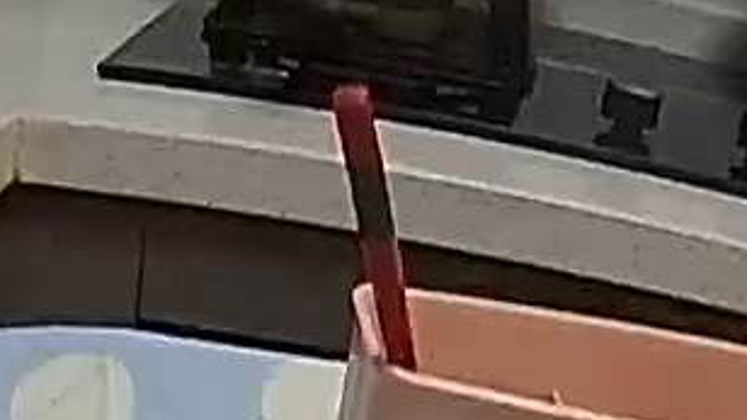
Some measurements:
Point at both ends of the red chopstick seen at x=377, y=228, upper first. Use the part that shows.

x=348, y=82 and x=404, y=374

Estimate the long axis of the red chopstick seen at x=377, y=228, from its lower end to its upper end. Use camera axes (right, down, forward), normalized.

[-0.15, -0.81, -0.56]

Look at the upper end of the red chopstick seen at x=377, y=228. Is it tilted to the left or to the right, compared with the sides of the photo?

Left.

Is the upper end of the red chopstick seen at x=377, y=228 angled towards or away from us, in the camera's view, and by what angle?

Towards by 35°.

